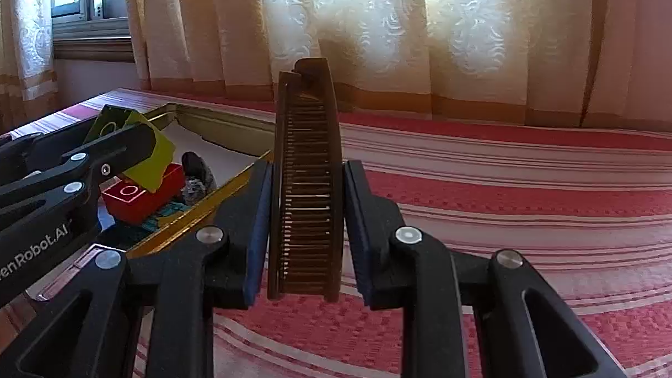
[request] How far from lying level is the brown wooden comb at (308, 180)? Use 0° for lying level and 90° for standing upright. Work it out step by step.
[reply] Ends: upper (309, 57); lower (307, 301)
Axis, lower to upper (right, down, forward): (-0.03, -0.94, 0.35)
Up: (0.02, -0.83, -0.55)
Result: 36 degrees.
